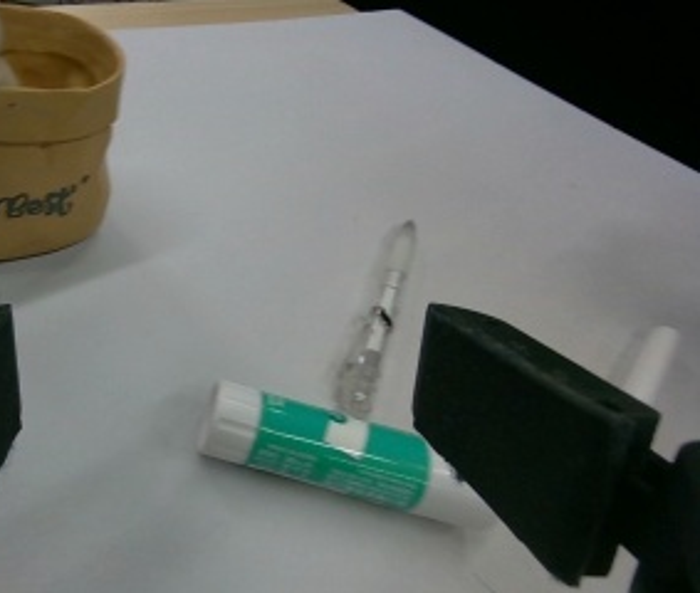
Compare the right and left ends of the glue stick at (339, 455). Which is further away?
Right.
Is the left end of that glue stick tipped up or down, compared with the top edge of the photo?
Up.
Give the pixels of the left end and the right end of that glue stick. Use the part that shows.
(207, 413) and (496, 504)
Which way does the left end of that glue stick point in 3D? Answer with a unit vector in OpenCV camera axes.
x=-0.91, y=-0.30, z=-0.29
